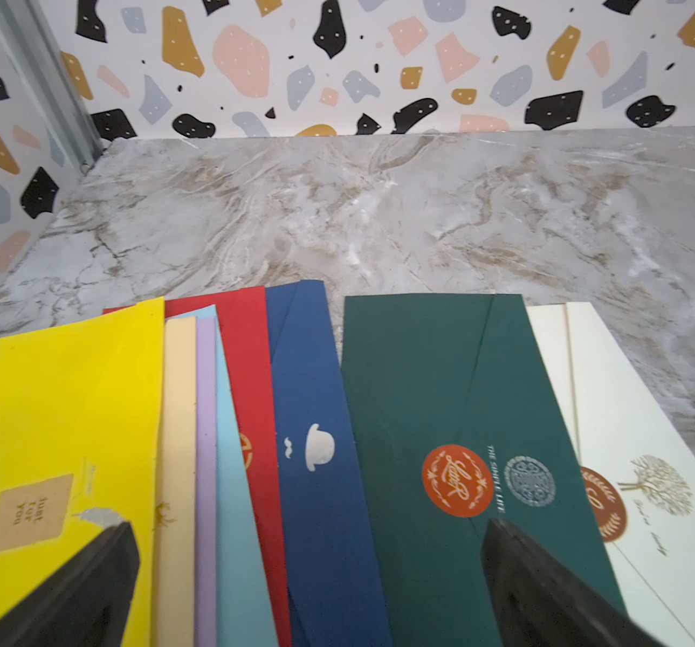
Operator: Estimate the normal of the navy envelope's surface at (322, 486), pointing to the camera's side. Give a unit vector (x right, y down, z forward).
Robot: [0.04, -0.66, -0.75]
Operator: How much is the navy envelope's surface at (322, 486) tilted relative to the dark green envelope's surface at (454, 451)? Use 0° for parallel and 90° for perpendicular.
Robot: 1 degree.
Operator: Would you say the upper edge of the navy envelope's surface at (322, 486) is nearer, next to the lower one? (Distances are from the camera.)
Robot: No.
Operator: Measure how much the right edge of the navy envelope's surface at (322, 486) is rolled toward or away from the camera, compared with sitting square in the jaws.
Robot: 2 degrees toward.
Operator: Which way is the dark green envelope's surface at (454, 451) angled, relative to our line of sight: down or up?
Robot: Up.
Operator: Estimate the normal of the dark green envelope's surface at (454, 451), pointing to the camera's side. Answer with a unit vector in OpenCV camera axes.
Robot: [0.02, -0.66, -0.75]
